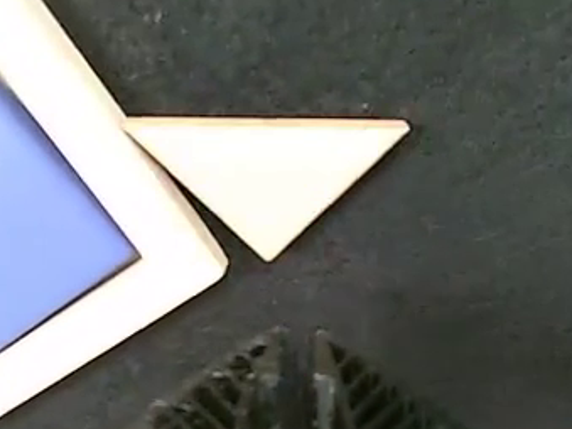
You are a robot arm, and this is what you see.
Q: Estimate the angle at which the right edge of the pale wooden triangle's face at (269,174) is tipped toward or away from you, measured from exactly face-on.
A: 0 deg.
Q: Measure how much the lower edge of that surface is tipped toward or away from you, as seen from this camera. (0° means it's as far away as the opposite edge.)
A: Away from me by 16 deg.
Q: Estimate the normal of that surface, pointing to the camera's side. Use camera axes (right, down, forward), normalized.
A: x=0.02, y=0.32, z=-0.95
